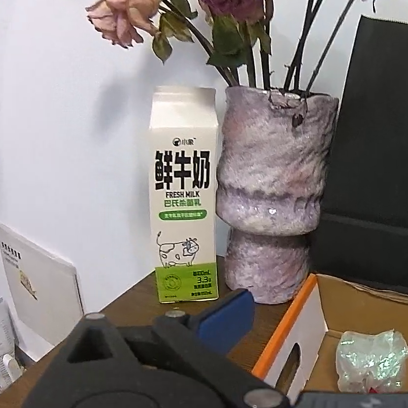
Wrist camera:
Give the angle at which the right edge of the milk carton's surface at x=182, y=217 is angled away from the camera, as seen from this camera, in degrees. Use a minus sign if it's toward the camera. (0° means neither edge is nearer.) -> 3
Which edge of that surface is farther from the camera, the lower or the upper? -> lower
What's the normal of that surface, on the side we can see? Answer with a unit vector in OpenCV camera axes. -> x=0.10, y=0.31, z=-0.95
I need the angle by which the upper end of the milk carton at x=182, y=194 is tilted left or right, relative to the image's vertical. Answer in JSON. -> {"direction": "left", "degrees": 2}
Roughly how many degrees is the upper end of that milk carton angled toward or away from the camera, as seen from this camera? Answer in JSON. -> {"direction": "toward", "degrees": 16}
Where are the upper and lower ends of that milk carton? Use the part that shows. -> x=184, y=86 and x=190, y=301
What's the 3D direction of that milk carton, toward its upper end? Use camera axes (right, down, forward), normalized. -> x=-0.02, y=-0.96, z=-0.28
